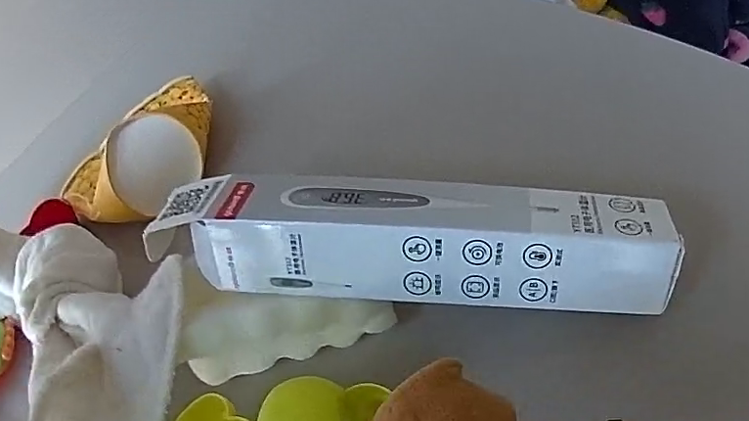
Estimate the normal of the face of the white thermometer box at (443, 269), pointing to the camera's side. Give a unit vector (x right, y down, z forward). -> [-0.18, 0.46, -0.87]
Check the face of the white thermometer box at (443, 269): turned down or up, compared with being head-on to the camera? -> Down.
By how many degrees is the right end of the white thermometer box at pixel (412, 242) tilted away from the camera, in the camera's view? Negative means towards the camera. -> -8
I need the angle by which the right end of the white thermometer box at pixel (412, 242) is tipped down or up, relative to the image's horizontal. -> Down by 3 degrees.
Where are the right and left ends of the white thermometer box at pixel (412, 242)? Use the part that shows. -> (682, 261) and (144, 230)
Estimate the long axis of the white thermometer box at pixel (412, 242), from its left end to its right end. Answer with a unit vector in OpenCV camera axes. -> [0.98, 0.05, -0.18]
